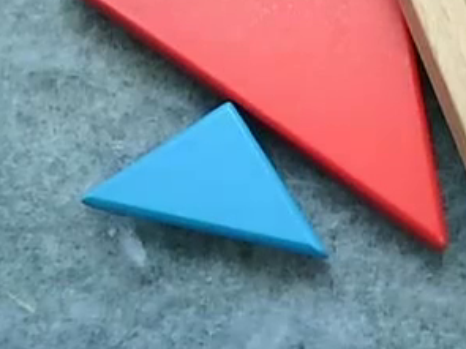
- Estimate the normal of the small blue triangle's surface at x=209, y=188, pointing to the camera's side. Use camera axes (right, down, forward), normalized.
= [-0.21, -0.22, -0.95]
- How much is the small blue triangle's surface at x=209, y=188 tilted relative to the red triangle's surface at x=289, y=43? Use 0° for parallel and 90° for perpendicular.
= 1°
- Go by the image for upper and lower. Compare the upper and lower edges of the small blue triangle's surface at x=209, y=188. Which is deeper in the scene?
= The upper edge
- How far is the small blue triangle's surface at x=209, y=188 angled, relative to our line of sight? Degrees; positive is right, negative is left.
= -14
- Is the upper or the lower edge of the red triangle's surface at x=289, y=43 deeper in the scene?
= The upper edge
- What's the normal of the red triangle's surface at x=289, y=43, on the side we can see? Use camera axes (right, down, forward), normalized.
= [-0.20, -0.23, -0.95]
